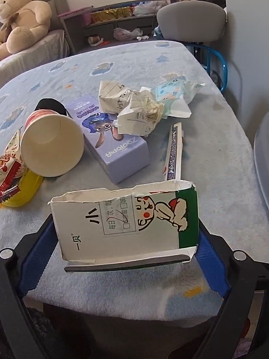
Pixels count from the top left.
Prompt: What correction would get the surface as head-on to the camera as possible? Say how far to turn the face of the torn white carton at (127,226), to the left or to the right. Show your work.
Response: Normal (right, down, forward): [0.01, 0.10, -1.00]
Result: Turn it 2° to the right

